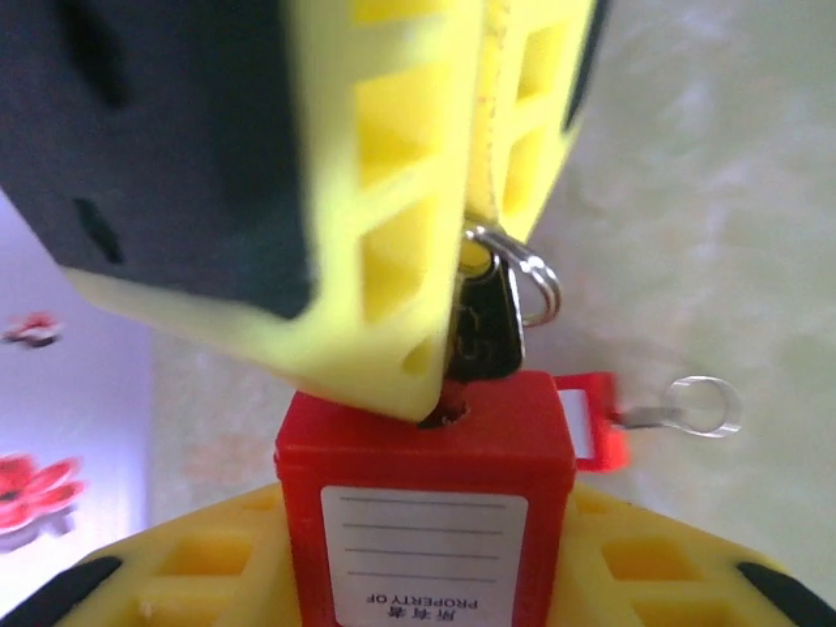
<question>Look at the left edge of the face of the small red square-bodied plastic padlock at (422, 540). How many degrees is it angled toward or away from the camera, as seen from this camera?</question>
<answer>Away by 4°</answer>
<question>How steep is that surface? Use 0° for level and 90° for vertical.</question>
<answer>45°</answer>
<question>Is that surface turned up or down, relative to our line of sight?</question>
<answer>Down</answer>
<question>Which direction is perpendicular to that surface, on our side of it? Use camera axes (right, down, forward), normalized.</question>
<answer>[-0.05, 0.34, -0.94]</answer>
